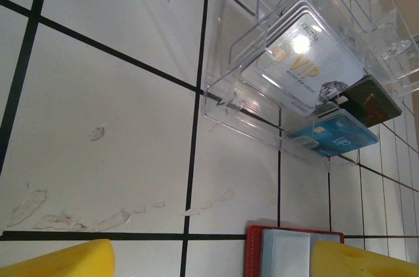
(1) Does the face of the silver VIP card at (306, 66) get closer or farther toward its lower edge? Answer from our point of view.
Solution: farther
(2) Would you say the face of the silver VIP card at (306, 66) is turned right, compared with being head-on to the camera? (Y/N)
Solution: Y
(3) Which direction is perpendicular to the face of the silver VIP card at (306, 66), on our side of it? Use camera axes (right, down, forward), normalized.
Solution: (0.19, 0.78, -0.60)
